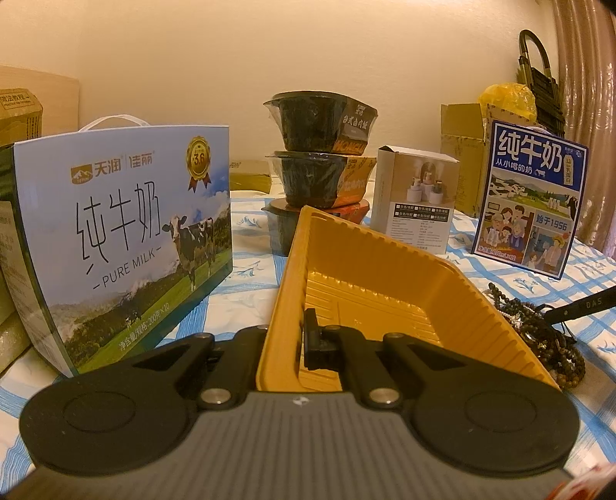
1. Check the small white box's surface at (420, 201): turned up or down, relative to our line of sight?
down
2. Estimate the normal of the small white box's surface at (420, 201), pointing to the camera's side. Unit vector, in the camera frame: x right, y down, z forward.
(-0.03, 0.35, -0.93)
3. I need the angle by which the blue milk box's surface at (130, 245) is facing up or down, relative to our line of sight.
down by 10°
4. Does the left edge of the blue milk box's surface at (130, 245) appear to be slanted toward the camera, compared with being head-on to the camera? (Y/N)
Y
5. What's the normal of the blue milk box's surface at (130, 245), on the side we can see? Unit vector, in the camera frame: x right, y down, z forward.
(0.97, 0.13, -0.19)
